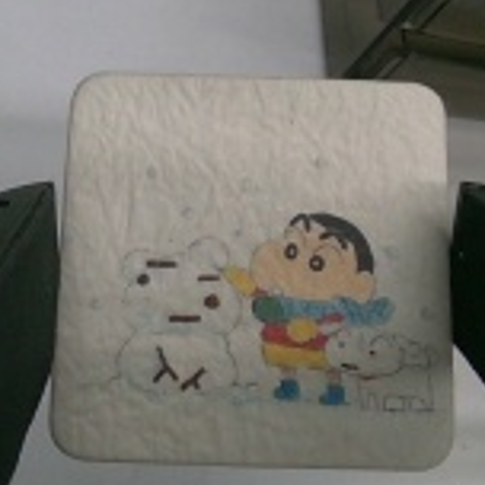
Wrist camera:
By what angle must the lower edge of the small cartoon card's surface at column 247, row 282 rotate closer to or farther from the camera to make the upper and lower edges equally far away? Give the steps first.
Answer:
Normal (right, down, forward): (0.04, -0.19, -0.98)
Result: Turn it 8 degrees farther from the camera
